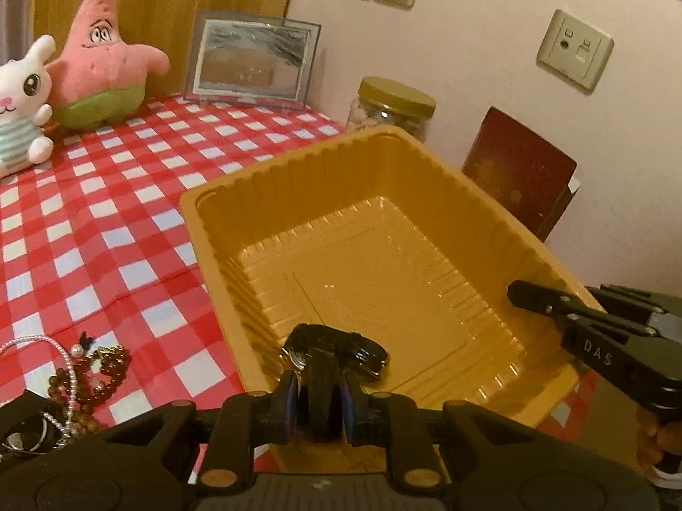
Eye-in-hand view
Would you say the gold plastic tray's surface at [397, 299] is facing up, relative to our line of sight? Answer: Yes.
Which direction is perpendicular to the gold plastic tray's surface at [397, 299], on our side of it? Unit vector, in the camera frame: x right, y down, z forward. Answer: (0.00, -0.64, -0.76)
